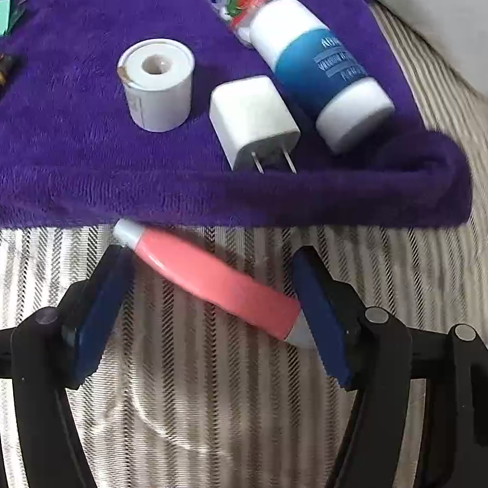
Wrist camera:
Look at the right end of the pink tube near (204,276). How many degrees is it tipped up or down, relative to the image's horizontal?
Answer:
30° down
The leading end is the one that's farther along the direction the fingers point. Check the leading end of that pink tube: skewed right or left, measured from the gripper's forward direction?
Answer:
left
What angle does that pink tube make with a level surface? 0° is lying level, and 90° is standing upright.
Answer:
1°
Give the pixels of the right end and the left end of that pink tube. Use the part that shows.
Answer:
(295,323) and (117,222)
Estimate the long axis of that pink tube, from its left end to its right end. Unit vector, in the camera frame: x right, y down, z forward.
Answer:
(0.87, 0.49, 0.03)
